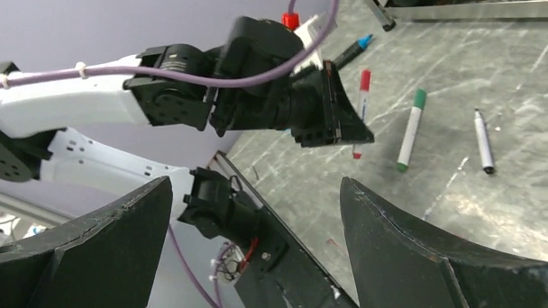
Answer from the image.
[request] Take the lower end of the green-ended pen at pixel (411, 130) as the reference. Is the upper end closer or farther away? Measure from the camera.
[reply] Farther away
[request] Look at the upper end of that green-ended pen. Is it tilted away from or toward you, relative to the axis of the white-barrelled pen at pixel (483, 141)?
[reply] Toward
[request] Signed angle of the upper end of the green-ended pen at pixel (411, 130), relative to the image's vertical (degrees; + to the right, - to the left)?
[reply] 15
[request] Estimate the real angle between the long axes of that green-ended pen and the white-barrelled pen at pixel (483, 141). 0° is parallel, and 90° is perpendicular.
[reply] 18°
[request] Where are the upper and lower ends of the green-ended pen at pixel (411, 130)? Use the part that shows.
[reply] (422, 89) and (400, 171)
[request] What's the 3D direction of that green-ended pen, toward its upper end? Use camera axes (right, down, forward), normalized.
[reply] x=0.36, y=-0.88, z=0.31
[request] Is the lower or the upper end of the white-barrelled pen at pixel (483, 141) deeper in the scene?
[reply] Upper
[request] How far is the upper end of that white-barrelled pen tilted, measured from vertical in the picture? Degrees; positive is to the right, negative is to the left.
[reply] -11
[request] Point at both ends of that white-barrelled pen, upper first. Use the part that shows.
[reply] (476, 109) and (489, 174)
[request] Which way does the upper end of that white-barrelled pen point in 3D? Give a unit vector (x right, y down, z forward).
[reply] x=0.17, y=-0.82, z=0.54
